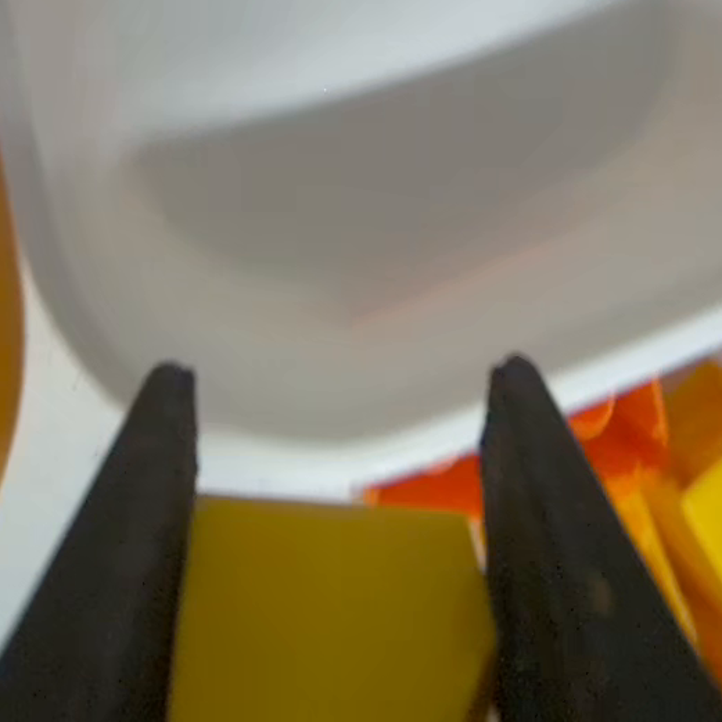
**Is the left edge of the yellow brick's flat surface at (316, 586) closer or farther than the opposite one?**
closer

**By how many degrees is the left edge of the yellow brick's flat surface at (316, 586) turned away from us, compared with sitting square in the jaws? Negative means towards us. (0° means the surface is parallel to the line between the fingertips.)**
-18

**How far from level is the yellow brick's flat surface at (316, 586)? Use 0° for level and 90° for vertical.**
38°

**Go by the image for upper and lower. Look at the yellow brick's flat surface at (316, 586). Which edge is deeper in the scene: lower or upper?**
upper

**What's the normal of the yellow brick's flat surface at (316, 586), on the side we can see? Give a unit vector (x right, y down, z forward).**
x=0.33, y=-0.41, z=-0.85

